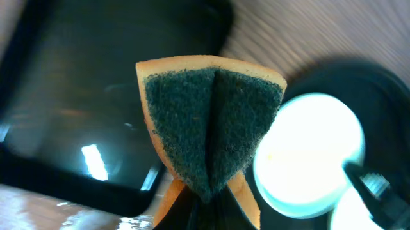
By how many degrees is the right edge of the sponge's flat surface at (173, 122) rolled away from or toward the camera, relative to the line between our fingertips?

6° away

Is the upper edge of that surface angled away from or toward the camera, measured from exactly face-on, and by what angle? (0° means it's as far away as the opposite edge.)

8° toward

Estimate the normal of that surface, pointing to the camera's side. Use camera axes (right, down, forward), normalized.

x=0.09, y=0.10, z=-0.99

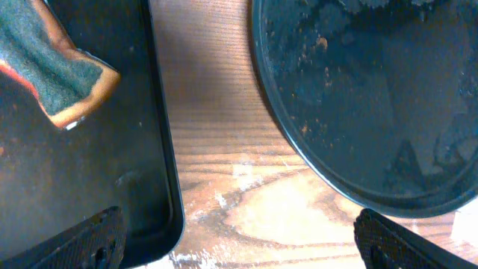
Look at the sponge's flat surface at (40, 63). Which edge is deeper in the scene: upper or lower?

upper

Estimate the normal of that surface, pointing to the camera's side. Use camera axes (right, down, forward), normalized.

x=0.28, y=-0.12, z=-0.95

